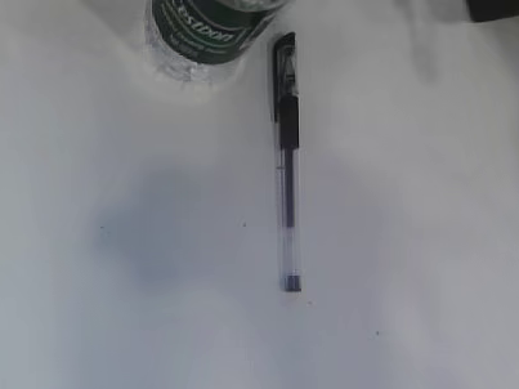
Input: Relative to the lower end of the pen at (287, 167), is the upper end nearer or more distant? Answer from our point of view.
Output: More distant.
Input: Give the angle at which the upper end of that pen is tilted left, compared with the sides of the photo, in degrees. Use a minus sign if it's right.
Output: 2
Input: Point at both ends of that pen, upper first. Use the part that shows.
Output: (283, 33) and (290, 291)
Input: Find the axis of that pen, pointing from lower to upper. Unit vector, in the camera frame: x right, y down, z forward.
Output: x=-0.04, y=-0.98, z=0.18
